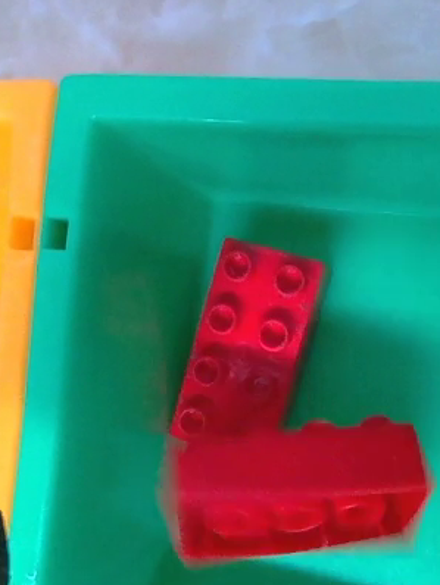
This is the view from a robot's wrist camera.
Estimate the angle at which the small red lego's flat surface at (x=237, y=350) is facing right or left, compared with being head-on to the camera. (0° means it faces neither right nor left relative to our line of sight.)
11 degrees left
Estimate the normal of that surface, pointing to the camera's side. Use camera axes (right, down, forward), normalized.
(-0.22, -0.04, -0.97)
